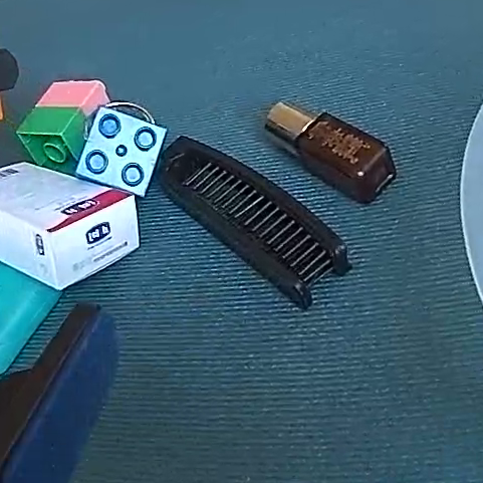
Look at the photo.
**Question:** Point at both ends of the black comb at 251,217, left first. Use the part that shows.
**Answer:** 168,146 and 336,286

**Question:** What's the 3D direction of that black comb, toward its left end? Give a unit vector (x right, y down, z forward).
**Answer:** (-0.56, -0.50, 0.65)

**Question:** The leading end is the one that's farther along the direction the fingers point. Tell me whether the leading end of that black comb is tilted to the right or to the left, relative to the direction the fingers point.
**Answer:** left

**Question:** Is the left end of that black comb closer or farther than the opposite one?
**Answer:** farther

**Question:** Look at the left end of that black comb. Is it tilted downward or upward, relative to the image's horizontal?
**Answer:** up

